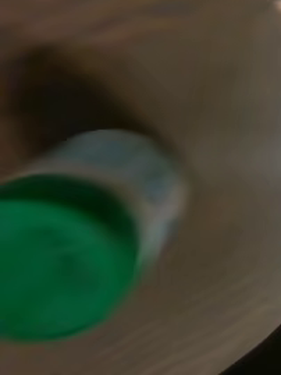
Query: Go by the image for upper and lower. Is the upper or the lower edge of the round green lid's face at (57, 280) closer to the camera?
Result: upper
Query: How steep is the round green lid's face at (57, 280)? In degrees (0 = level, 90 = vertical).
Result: 4°
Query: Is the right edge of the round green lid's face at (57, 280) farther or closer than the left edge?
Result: closer
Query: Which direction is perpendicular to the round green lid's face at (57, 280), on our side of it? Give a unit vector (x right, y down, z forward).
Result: (-0.32, 0.38, -0.87)
